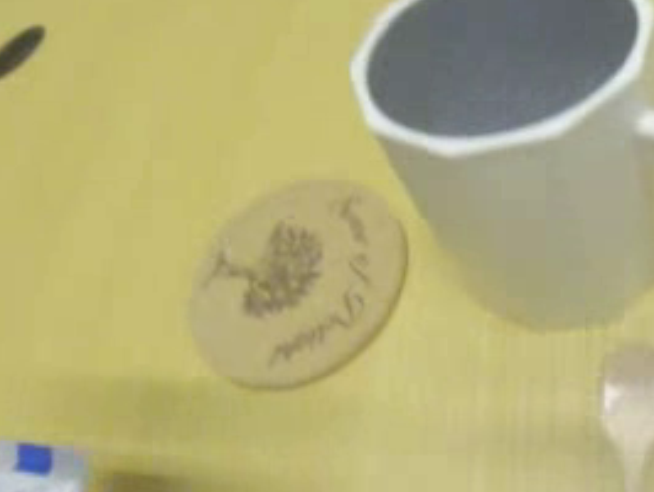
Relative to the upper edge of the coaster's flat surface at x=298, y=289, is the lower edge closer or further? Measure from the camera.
Closer.
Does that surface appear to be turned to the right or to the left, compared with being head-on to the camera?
To the left.
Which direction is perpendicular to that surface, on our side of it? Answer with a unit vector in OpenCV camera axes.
x=-0.40, y=-0.51, z=-0.76
